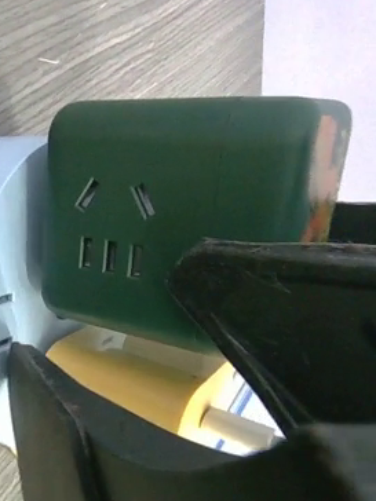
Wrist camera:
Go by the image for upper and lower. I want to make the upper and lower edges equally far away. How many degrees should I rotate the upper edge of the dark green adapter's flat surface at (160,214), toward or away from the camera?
Turn it away from the camera by 6°

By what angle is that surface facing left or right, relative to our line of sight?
Left by 20°

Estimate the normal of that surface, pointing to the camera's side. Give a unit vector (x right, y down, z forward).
[-0.31, 0.16, -0.94]

